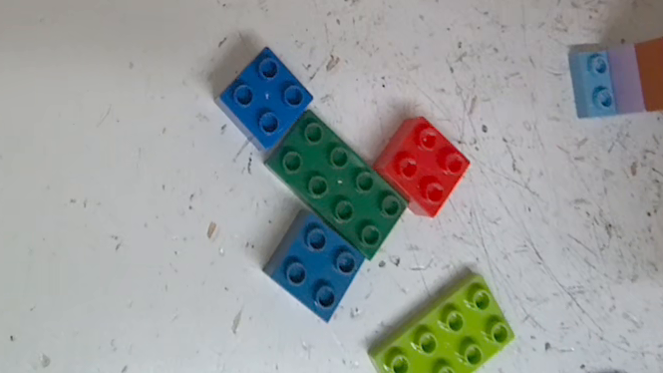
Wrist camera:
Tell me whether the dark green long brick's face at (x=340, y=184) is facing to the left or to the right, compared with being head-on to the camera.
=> to the right
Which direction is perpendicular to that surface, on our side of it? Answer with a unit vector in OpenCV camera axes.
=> [0.22, 0.04, -0.97]
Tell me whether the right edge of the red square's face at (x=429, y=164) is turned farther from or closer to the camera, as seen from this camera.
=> farther from the camera
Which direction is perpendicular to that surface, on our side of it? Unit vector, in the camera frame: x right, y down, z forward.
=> [0.16, 0.01, -0.99]
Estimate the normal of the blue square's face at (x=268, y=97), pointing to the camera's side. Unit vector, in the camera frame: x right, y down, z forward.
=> [0.19, 0.03, -0.98]
